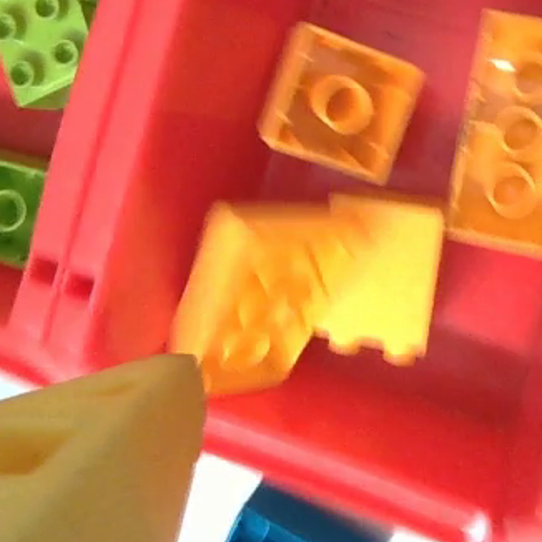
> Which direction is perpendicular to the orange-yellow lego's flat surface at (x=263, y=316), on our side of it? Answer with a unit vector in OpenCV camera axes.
x=0.49, y=0.51, z=-0.70
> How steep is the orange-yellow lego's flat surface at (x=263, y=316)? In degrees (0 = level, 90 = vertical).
55°
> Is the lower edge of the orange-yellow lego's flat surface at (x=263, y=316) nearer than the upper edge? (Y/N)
N
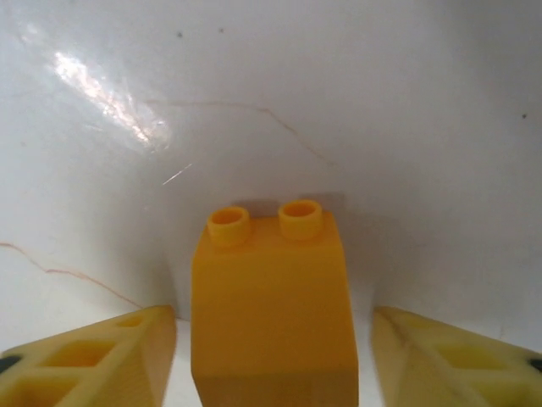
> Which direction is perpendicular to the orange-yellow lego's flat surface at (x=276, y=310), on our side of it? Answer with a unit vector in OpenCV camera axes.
x=-0.12, y=-0.40, z=-0.91
